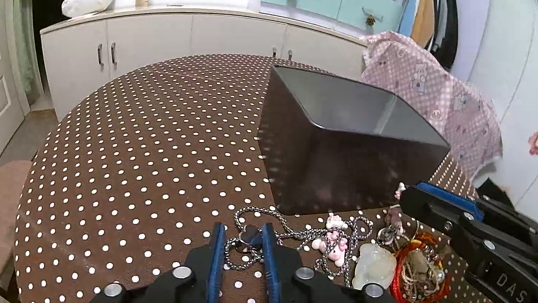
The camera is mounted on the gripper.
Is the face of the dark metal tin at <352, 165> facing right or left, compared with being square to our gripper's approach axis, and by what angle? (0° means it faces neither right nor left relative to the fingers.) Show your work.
Normal (right, down, forward): [0.20, 0.62, -0.75]
Fingers: [-0.12, -0.17, 0.98]
Result: right by 8°
